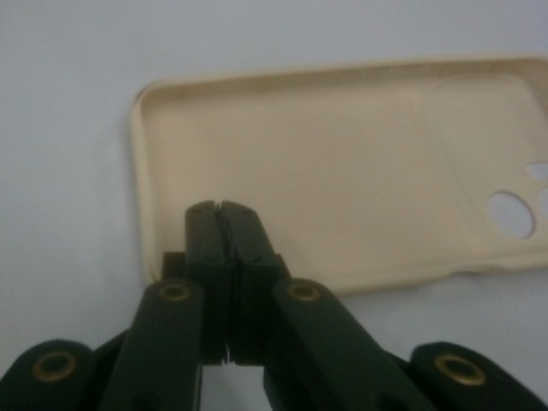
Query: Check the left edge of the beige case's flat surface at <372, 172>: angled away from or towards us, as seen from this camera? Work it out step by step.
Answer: Normal (right, down, forward): [0.25, -0.36, -0.90]
Result: towards
